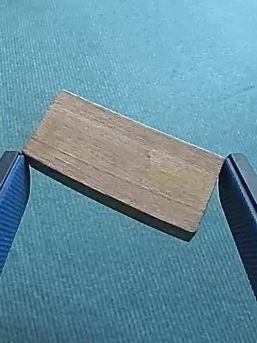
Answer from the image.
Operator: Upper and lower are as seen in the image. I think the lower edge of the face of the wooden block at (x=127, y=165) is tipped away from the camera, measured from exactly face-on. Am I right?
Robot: no
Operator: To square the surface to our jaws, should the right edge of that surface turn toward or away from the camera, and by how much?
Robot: 0°
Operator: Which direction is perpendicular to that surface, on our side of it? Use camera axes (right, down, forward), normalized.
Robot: x=0.02, y=-0.38, z=-0.92
